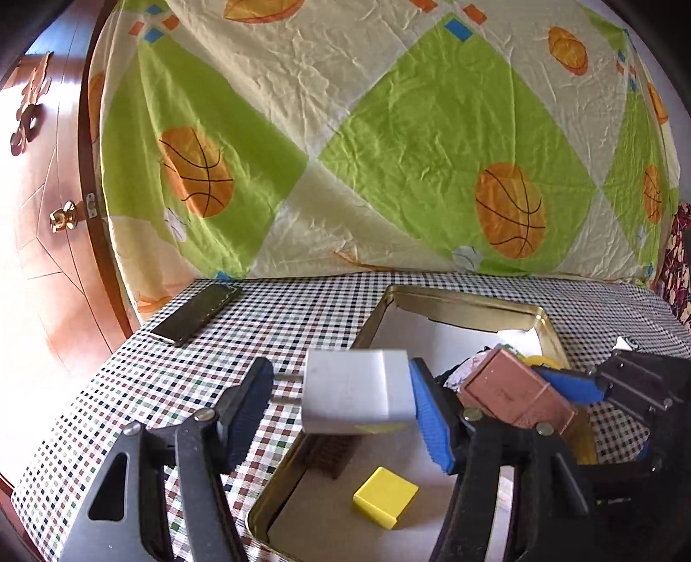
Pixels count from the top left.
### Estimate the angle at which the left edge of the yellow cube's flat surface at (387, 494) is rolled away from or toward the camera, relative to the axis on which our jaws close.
2 degrees away

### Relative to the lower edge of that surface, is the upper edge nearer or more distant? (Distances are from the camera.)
more distant

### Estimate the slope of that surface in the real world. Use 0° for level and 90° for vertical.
4 degrees

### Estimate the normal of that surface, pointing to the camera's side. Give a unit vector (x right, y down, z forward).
x=-0.01, y=-0.93, z=-0.37

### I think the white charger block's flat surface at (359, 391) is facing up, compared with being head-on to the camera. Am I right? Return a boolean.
true

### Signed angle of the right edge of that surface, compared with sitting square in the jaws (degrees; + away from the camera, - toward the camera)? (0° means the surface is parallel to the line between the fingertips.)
-2

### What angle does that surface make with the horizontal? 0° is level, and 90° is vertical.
22 degrees

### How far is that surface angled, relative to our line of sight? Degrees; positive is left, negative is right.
-3

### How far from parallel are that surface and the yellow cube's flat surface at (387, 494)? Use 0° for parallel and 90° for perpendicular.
25 degrees

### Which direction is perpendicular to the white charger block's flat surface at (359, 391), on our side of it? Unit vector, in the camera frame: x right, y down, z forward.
x=0.00, y=-0.69, z=-0.73

